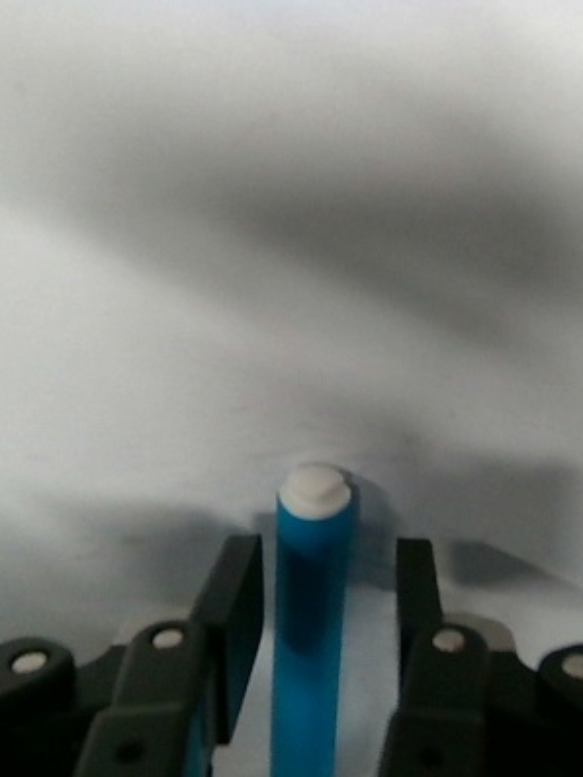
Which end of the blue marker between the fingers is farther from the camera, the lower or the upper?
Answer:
lower
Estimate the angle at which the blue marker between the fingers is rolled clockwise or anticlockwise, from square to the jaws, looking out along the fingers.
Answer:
3° clockwise
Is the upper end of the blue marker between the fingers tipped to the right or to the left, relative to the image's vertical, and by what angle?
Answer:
1° right
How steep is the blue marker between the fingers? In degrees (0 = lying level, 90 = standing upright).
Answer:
0°
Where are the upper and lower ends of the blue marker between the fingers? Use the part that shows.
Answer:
(313, 464) and (306, 776)
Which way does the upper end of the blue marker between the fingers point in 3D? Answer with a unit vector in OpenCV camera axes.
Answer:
(0.01, -0.93, -0.36)
